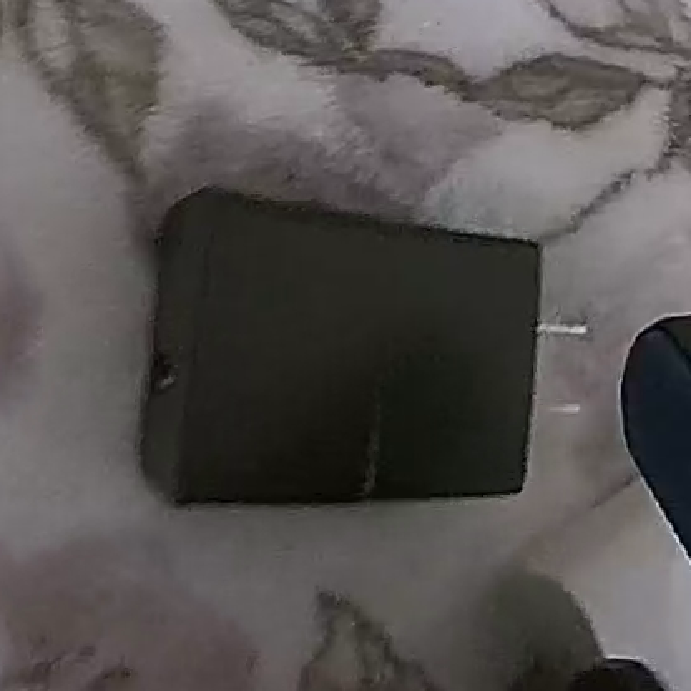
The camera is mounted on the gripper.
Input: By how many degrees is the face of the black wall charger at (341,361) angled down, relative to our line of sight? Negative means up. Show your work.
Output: Normal (right, down, forward): [0.40, 0.03, -0.92]
Result: 3
